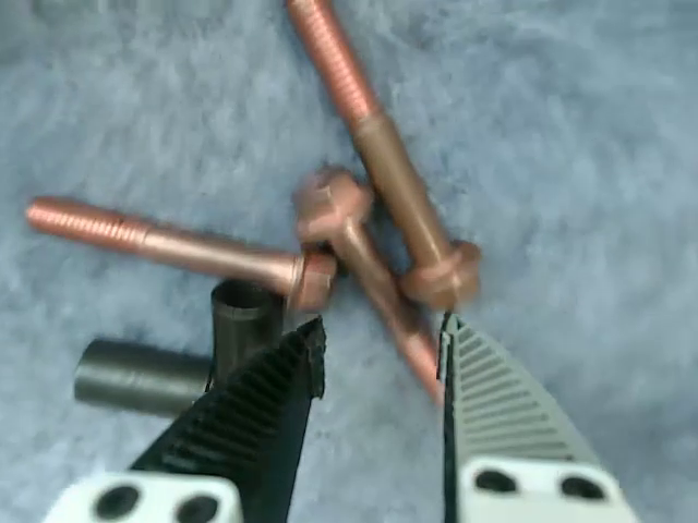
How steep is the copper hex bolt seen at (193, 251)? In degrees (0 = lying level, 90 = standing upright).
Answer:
4 degrees
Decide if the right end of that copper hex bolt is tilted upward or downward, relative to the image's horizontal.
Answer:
down
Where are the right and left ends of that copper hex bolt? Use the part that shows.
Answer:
(332, 287) and (27, 209)
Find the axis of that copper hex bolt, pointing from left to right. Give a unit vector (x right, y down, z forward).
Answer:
x=0.97, y=0.25, z=-0.01
